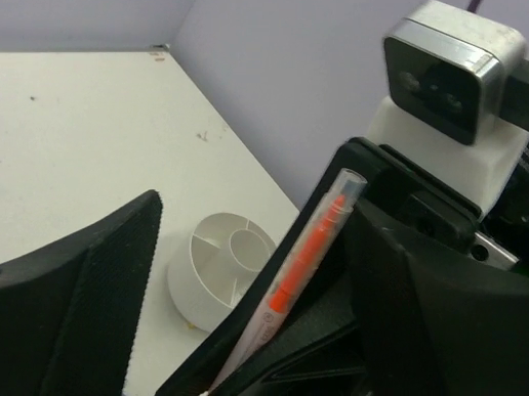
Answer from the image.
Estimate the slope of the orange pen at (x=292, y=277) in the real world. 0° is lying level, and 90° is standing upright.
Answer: 53 degrees
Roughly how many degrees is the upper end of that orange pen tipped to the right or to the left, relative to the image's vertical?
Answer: 32 degrees right
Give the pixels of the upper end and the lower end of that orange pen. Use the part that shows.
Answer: (x=357, y=173) and (x=218, y=394)
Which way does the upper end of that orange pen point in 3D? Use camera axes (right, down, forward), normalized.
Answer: x=0.54, y=-0.84, z=-0.03
